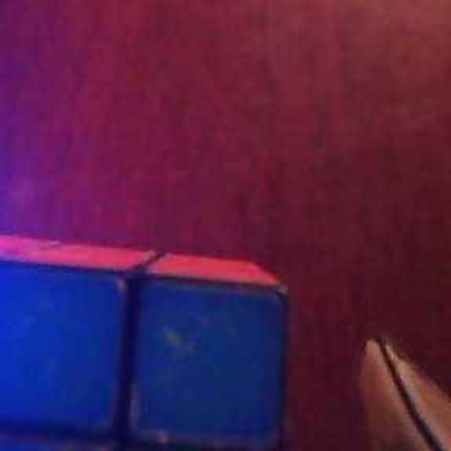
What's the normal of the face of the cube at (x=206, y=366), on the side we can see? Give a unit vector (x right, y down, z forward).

[0.06, -0.01, -1.00]

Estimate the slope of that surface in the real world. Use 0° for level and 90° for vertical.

1°

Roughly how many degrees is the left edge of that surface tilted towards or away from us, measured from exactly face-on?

2° towards us

